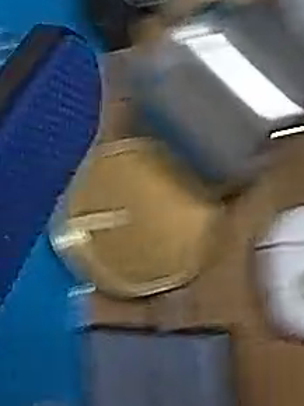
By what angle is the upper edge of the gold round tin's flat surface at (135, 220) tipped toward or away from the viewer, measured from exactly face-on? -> toward by 3 degrees
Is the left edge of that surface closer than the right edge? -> no
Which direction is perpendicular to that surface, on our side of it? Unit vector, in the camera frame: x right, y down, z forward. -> (-0.26, 0.02, -0.96)
